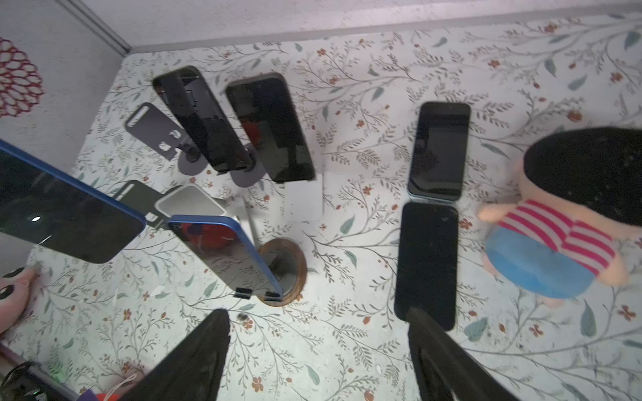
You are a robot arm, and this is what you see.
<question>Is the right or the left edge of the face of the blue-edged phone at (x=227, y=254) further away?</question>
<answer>left</answer>
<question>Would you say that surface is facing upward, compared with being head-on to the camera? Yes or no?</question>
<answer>no</answer>
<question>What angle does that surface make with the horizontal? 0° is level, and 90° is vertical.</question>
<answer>63°</answer>
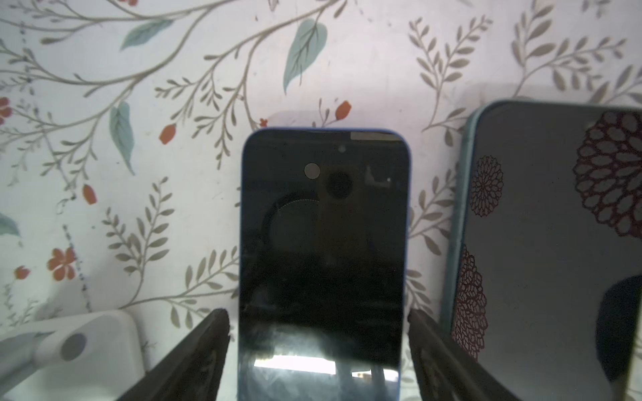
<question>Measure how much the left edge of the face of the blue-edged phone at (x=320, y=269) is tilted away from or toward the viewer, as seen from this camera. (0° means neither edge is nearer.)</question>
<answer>5° away</answer>
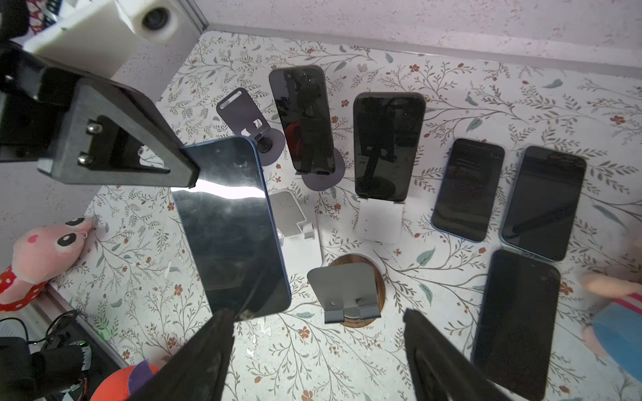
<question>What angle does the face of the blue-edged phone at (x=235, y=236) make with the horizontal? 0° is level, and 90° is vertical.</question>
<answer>35°</answer>
